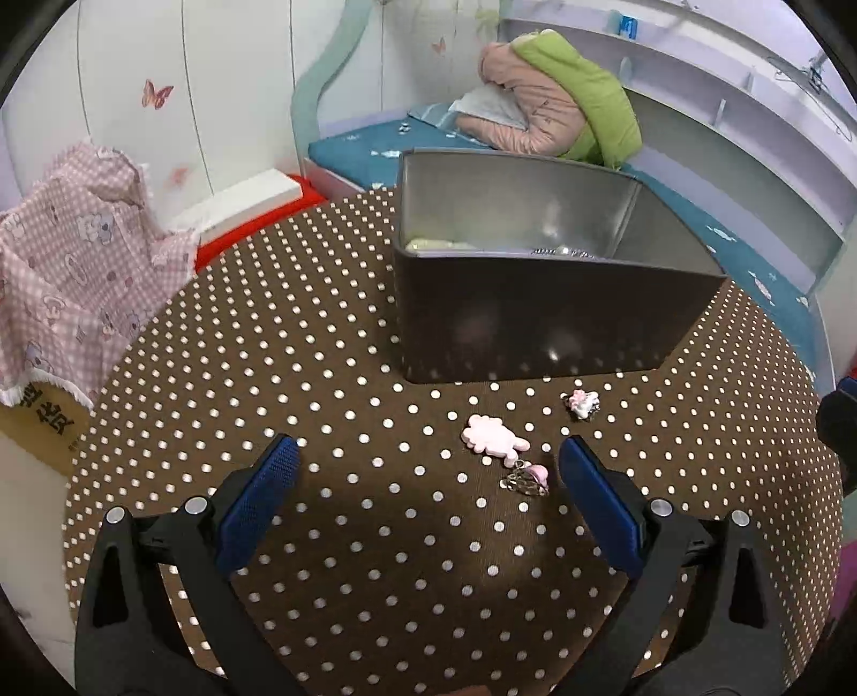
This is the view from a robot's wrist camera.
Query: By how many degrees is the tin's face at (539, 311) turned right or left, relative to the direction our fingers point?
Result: Right by 3 deg.
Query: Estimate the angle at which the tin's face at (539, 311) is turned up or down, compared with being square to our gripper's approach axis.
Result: Down by 37 deg.
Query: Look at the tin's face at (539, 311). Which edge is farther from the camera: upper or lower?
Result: Lower.
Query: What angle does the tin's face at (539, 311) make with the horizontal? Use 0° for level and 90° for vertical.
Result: 90 deg.
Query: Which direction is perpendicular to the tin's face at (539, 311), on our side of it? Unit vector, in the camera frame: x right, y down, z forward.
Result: x=0.05, y=0.80, z=-0.60
